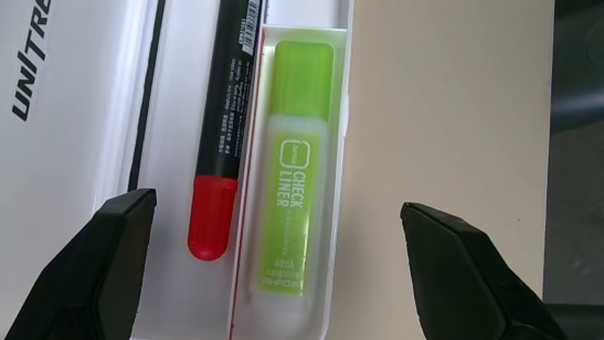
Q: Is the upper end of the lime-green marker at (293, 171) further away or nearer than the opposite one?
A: Further away.
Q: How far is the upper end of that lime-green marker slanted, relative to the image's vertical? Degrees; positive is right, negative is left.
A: 5
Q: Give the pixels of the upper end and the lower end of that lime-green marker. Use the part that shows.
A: (304, 42) and (282, 295)
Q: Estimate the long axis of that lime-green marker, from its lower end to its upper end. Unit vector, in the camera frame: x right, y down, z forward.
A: (0.08, -0.97, 0.21)
